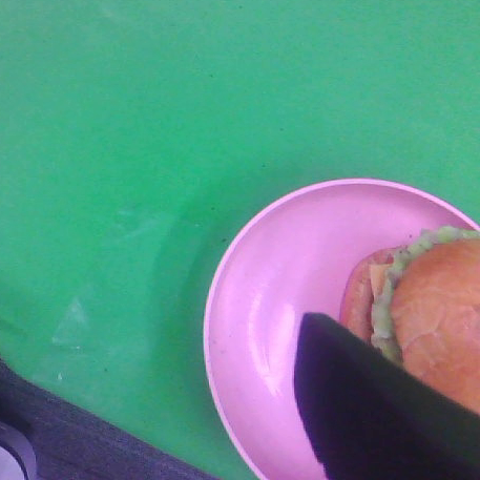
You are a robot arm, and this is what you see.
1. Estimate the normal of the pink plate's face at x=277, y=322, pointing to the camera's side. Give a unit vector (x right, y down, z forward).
(0.28, -0.13, -0.95)
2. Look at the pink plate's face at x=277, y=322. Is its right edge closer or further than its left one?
further
